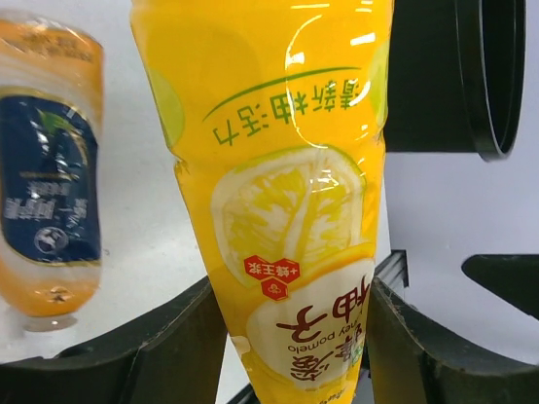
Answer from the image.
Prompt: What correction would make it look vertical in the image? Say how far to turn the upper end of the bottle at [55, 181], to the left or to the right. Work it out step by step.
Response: Ends: upper [52, 19]; lower [58, 329]
Result: Turn it right by 1 degree.

